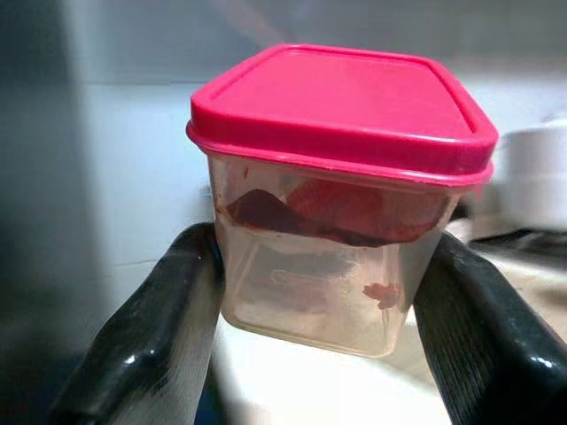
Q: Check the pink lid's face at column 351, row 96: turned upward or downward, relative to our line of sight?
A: Up.
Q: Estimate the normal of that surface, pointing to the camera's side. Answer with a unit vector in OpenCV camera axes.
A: x=0.06, y=-0.85, z=-0.53
